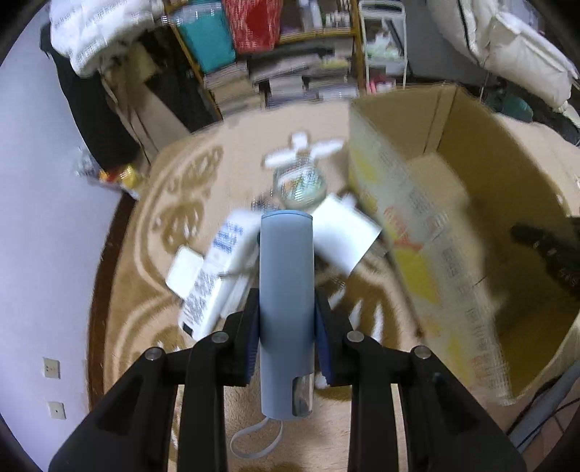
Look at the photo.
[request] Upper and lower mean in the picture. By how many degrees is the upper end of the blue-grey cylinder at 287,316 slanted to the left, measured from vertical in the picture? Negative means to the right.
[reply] 0
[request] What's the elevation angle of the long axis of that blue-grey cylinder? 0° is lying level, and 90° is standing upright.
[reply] 11°
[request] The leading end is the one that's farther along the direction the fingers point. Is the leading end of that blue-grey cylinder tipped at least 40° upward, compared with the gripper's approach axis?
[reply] Yes
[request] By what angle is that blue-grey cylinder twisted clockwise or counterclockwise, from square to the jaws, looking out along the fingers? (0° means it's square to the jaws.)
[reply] CCW by 1°
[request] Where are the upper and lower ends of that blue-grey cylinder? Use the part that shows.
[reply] 287,210 and 288,421
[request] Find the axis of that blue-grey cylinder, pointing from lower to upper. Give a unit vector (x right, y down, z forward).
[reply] (-0.01, -0.96, 0.26)
